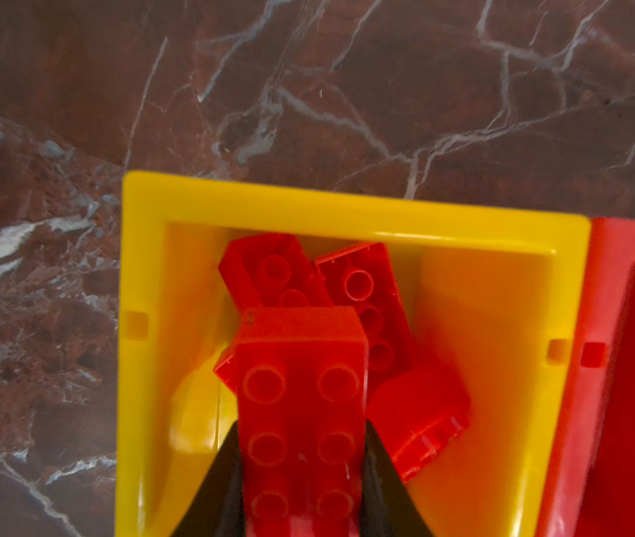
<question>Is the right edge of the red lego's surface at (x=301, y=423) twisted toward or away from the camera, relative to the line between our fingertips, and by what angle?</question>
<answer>Away by 1 degree.</answer>
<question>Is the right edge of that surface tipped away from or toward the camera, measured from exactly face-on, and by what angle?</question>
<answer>Away by 2 degrees.</answer>
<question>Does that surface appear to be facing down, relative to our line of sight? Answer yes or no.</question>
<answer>Yes.</answer>
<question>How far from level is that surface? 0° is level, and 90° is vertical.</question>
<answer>3 degrees.</answer>
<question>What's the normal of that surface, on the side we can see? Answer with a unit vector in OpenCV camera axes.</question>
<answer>x=0.08, y=0.19, z=-0.98</answer>
